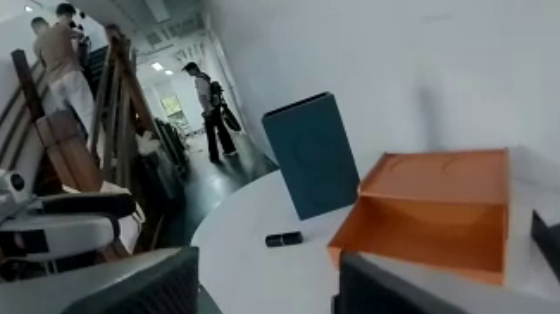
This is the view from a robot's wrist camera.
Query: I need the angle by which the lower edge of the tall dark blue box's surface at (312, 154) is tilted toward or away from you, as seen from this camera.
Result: 20° away from me
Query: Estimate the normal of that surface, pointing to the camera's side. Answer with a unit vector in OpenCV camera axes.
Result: [-0.02, 0.34, -0.94]
